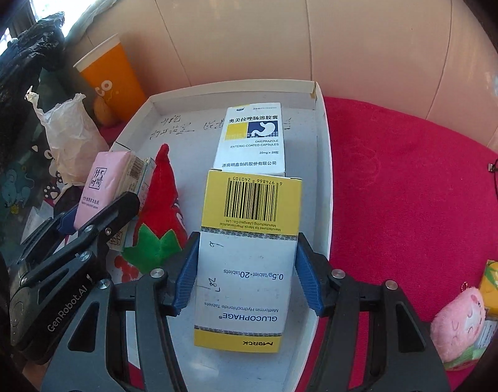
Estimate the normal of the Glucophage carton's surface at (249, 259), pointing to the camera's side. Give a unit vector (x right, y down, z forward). x=-0.02, y=-0.15, z=-0.99
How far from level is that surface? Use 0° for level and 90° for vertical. 22°.
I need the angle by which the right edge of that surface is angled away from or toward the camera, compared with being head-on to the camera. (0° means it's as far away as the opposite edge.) 1° toward.
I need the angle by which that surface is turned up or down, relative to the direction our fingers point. 25° up.
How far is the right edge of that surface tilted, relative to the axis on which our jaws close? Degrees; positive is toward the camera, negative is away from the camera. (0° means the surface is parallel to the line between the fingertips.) 2
